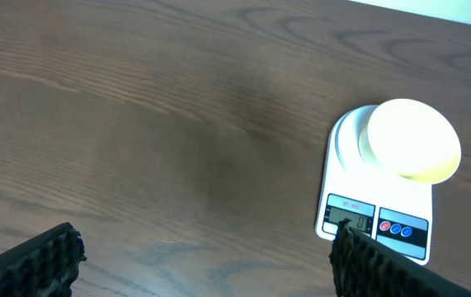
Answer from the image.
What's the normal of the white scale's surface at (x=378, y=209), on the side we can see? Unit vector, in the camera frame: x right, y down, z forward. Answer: x=0.08, y=-0.25, z=-0.96
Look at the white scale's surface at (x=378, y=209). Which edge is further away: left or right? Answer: Right.
